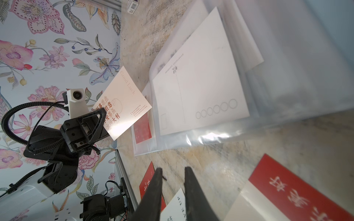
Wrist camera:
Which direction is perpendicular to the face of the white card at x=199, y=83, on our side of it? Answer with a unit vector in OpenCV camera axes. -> [-0.81, 0.06, -0.59]
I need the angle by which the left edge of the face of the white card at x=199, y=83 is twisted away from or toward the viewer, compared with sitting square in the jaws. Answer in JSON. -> {"direction": "away", "degrees": 55}
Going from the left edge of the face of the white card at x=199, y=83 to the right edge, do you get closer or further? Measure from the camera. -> closer
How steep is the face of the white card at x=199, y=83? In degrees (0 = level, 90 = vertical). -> 0°
